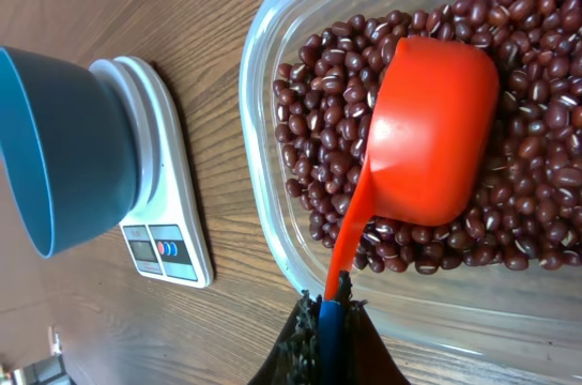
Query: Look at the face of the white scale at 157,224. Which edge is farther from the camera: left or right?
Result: left
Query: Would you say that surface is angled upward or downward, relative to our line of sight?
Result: down
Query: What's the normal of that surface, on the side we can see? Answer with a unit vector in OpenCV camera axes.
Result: [-0.70, 0.28, -0.66]
